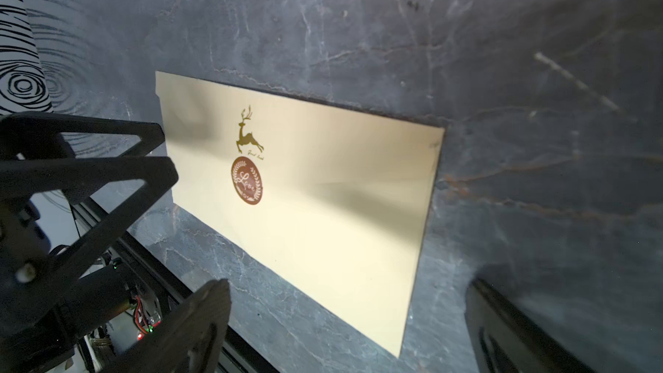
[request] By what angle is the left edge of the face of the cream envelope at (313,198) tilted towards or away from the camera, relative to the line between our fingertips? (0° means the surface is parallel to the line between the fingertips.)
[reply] 31° away
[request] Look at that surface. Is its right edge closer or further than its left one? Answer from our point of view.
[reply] Closer
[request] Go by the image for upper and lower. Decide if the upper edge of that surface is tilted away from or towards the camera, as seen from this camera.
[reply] Towards
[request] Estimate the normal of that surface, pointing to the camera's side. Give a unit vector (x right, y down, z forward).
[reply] [-0.58, 0.33, -0.75]
